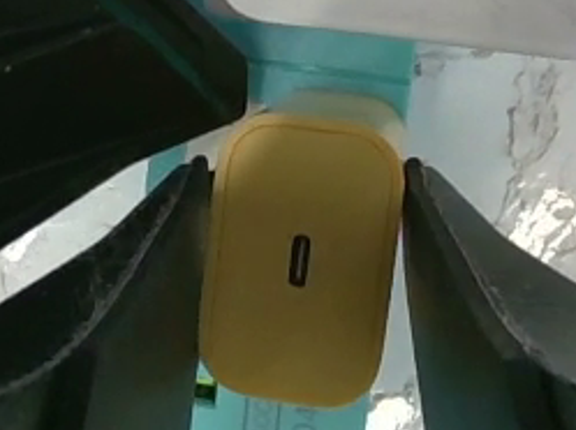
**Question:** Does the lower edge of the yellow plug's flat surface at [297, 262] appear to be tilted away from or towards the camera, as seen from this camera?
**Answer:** Away.

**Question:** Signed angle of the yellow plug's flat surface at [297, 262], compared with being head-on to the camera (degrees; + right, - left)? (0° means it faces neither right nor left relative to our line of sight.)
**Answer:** -6

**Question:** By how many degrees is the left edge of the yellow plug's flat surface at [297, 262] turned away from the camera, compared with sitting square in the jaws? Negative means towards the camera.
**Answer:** 5

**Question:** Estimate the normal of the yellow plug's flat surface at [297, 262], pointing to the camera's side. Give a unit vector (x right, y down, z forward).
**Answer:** (-0.11, 0.22, -0.97)

